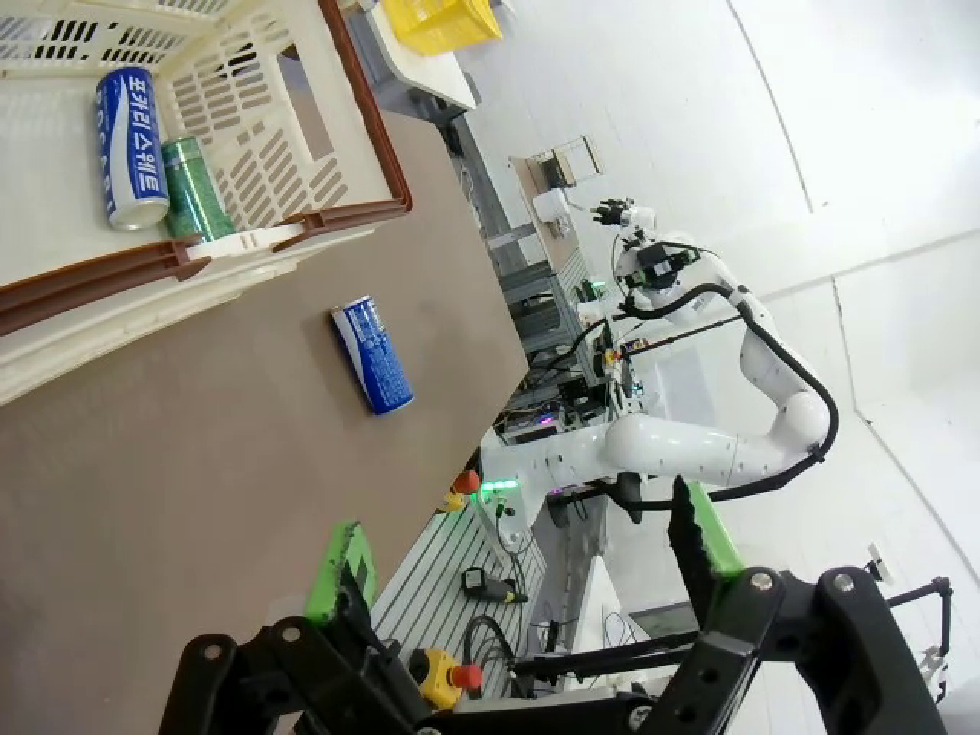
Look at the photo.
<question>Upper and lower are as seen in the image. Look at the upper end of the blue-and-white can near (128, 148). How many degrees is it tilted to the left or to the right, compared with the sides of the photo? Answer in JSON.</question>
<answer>{"direction": "left", "degrees": 7}</answer>
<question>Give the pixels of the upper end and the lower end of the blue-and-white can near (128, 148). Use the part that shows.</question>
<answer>(121, 68) and (140, 228)</answer>
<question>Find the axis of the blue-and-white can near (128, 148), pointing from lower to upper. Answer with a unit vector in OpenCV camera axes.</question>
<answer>(-0.28, -0.96, -0.09)</answer>
